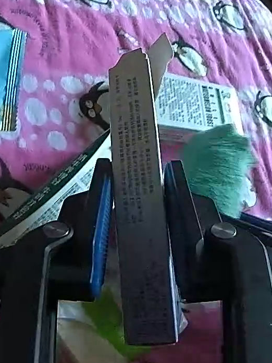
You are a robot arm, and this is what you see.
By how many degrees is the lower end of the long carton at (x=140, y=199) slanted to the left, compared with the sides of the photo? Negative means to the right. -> -5
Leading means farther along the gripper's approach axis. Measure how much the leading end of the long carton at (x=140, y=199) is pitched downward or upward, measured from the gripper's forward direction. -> upward by 44°
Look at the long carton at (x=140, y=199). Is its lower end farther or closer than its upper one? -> closer
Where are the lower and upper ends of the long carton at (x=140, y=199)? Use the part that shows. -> (x=154, y=346) and (x=127, y=50)
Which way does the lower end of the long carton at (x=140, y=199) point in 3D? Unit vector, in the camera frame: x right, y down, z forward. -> (0.08, 0.96, -0.27)
